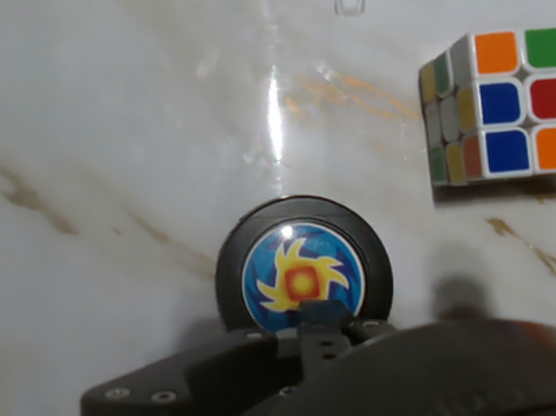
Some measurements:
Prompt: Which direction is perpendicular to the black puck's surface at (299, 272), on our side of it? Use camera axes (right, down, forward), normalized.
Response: (0.09, -0.02, -1.00)

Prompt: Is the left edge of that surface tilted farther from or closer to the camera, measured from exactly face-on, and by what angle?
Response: 7° closer to the camera

